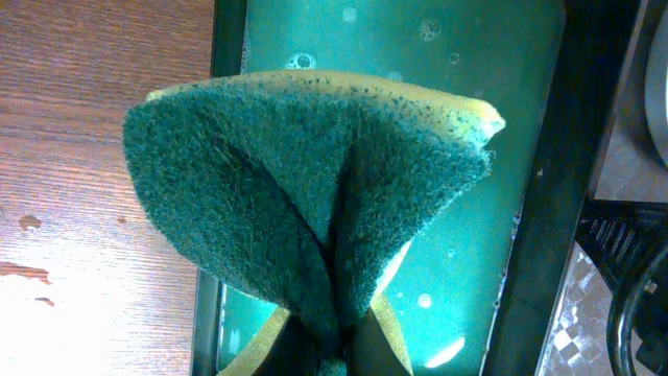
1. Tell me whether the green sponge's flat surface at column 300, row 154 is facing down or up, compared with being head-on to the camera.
Down
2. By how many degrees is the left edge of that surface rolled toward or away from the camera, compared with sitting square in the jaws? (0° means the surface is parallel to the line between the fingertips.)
0°
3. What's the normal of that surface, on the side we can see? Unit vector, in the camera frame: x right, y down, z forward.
[-0.01, 0.26, -0.97]
